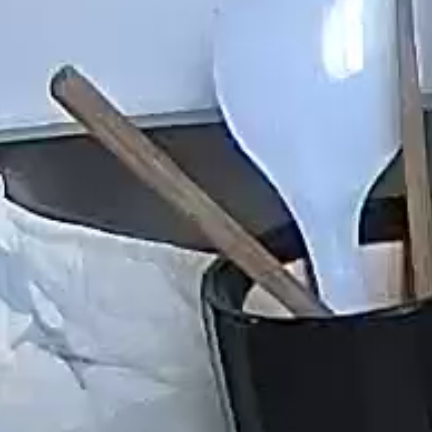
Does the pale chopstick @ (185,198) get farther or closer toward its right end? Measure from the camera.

Farther

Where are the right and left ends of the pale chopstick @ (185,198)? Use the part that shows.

(321,319) and (55,74)

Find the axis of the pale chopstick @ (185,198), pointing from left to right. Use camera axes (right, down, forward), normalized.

[0.52, 0.45, 0.72]

